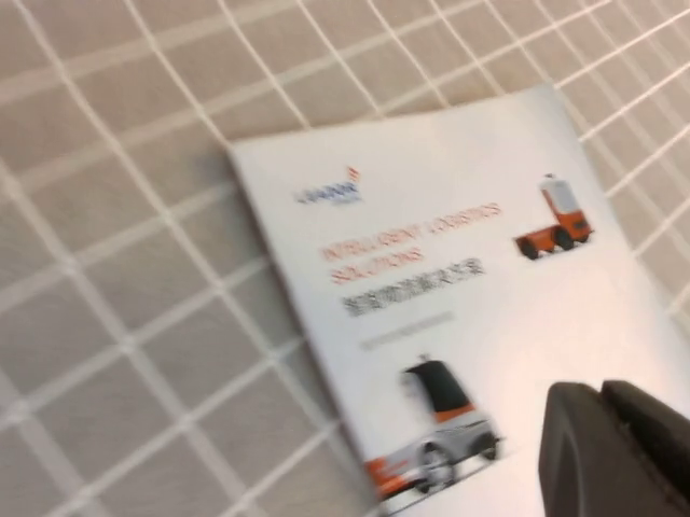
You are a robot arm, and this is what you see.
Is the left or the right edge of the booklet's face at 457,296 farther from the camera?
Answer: right
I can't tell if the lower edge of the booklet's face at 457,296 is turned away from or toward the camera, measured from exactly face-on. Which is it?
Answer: toward
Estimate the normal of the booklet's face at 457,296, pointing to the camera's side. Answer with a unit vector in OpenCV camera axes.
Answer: (0.36, -0.44, -0.82)
